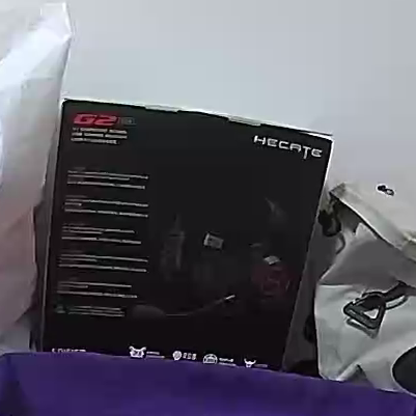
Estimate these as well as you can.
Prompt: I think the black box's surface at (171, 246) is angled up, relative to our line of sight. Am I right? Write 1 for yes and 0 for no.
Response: 0

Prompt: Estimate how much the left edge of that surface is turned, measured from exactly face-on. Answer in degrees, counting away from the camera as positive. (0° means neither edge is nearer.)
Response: -7

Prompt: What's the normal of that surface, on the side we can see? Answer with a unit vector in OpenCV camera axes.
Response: x=0.17, y=0.11, z=-0.98

